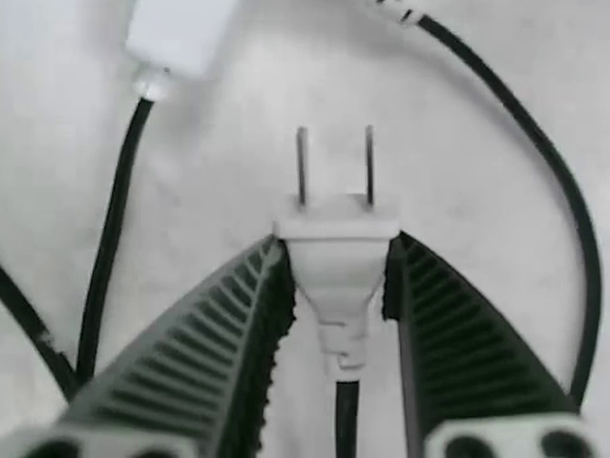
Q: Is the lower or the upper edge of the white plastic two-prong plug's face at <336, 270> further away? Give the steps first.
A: Normal (right, down, forward): x=-0.03, y=0.29, z=-0.96
Result: The lower edge
